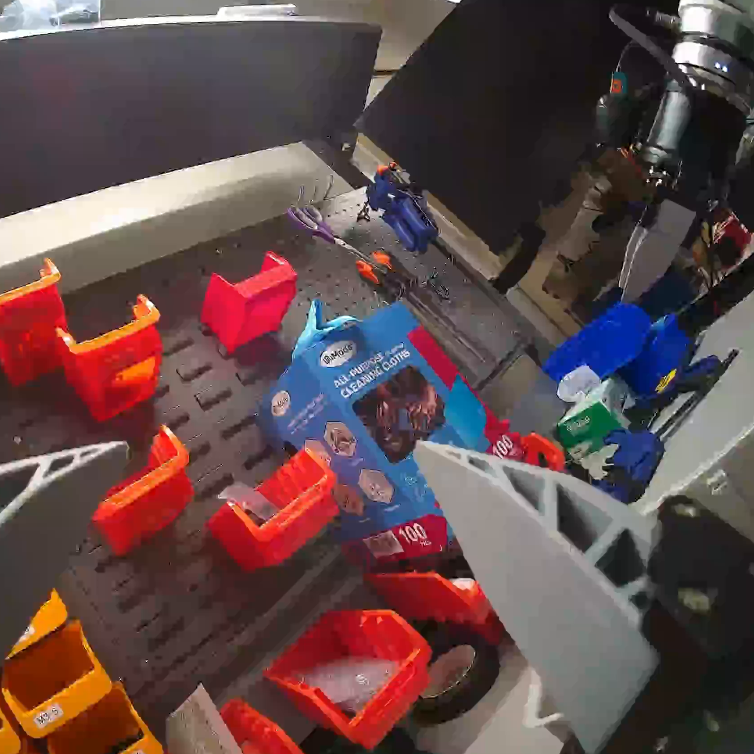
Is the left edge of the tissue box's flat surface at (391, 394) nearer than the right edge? Yes.
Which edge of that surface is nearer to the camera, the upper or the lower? The lower edge.
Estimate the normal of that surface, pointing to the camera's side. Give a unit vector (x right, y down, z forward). (0.52, -0.43, -0.74)
